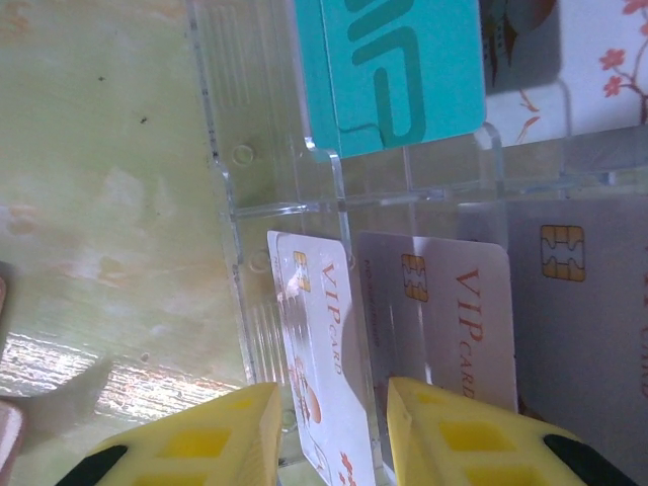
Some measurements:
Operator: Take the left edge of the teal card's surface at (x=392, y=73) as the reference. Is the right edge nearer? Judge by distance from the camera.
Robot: Yes.
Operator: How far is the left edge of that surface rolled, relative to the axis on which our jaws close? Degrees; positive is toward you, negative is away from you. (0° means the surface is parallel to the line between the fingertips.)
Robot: -52
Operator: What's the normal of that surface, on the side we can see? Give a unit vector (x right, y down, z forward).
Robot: [-0.79, 0.20, -0.58]
